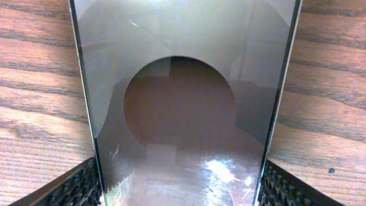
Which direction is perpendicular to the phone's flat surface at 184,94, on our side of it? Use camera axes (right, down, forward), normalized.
[-0.04, 0.37, -0.93]
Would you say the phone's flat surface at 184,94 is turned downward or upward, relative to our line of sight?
down
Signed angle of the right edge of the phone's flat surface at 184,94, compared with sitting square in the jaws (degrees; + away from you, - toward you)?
-2
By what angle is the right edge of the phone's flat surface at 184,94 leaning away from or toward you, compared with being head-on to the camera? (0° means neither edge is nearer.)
toward by 2°
